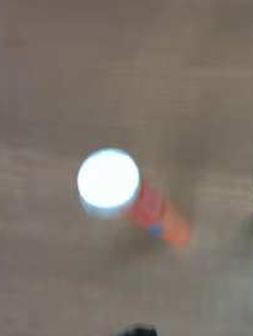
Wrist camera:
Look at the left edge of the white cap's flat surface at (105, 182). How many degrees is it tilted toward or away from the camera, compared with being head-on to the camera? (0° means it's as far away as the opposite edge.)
23 deg away.
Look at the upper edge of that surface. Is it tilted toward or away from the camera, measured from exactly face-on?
Away.
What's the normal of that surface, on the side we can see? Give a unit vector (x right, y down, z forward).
(-0.35, -0.30, -0.89)
